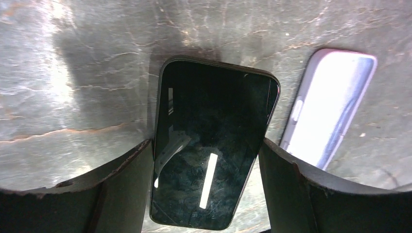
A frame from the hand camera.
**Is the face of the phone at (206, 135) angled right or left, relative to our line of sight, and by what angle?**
right by 2 degrees

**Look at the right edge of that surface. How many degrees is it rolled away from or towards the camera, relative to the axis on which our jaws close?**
away by 2 degrees

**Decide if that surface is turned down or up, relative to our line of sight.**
down

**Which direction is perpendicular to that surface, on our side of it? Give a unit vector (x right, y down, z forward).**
x=0.03, y=0.50, z=-0.86

